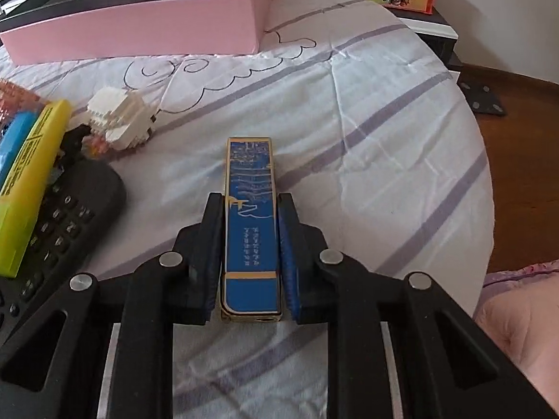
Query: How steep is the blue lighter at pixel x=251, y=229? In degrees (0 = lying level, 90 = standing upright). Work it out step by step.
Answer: Ends: lower x=252, y=320; upper x=250, y=136
Axis, upper to lower (right, down, forward): x=0.07, y=0.84, z=-0.54
Up: x=0.01, y=-0.50, z=-0.87
Result: 3 degrees
